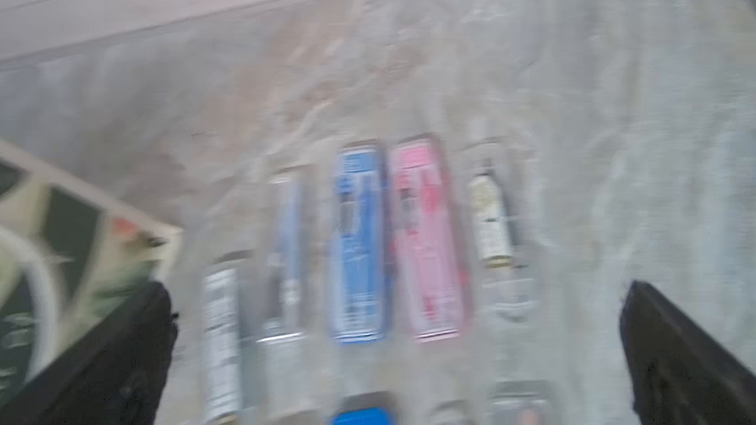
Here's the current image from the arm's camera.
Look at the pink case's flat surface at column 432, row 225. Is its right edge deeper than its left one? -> No
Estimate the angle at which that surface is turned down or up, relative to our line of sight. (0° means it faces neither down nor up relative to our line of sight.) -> 13 deg up
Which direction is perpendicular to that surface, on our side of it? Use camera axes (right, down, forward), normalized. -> (-0.32, -0.24, -0.91)
